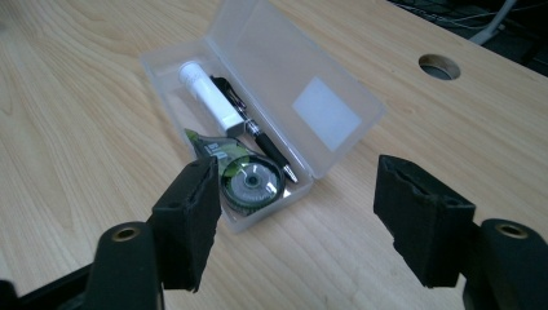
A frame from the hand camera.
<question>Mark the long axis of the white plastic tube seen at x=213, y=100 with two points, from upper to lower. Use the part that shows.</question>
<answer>x=183, y=64 and x=240, y=134</answer>
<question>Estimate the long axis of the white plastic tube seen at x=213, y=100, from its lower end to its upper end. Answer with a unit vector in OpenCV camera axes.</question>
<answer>[-0.59, -0.69, 0.42]</answer>
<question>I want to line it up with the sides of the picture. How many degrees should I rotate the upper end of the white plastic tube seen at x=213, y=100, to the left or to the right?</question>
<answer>Turn it to the right by 40 degrees</answer>
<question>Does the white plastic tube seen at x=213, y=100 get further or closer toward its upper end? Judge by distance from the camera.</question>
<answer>Further</answer>
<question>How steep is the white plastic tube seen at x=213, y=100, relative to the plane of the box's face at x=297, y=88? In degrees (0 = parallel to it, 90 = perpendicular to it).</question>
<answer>5 degrees</answer>
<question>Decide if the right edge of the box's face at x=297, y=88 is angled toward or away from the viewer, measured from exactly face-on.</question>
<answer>Toward the viewer</answer>
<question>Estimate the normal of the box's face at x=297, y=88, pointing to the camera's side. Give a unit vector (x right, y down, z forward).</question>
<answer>[-0.67, 0.00, -0.75]</answer>
